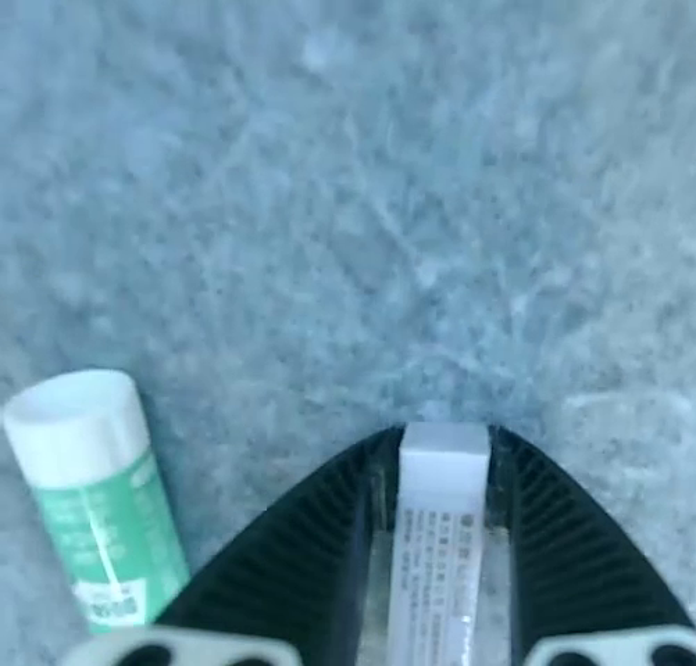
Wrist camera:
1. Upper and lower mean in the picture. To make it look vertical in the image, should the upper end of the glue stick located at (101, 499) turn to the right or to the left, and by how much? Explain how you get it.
Ends: upper (56, 376); lower (147, 623)
Result: Turn it to the right by 20°
